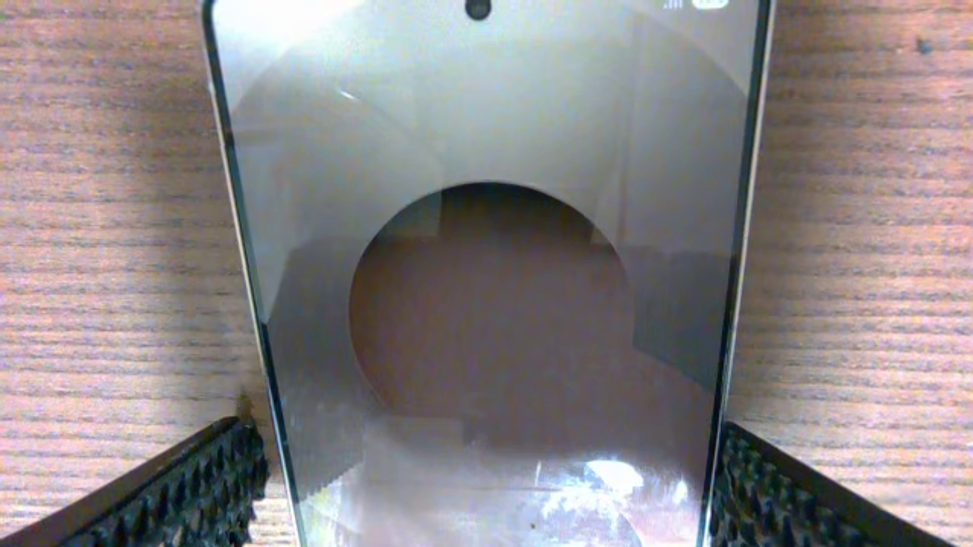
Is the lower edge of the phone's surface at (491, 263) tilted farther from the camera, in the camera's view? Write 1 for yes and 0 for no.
1
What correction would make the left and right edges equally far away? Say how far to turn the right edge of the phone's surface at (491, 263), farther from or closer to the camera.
turn it 1 deg farther from the camera
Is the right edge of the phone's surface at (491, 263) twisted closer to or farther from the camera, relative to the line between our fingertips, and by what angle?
1 deg closer to the camera
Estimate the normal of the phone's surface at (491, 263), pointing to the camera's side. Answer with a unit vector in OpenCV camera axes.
[-0.03, 0.36, -0.93]
